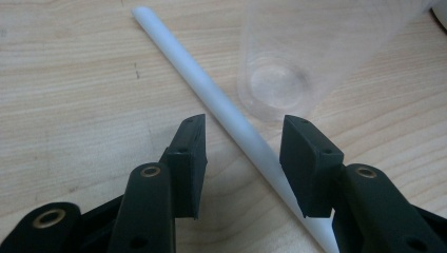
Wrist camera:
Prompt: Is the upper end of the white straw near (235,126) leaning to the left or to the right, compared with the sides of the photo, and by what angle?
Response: left by 39 degrees

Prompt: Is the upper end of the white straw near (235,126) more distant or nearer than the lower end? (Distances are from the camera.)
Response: more distant

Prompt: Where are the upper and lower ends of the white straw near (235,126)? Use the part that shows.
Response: (138,5) and (336,252)

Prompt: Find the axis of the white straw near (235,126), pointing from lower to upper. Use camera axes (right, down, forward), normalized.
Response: (-0.60, -0.76, 0.26)

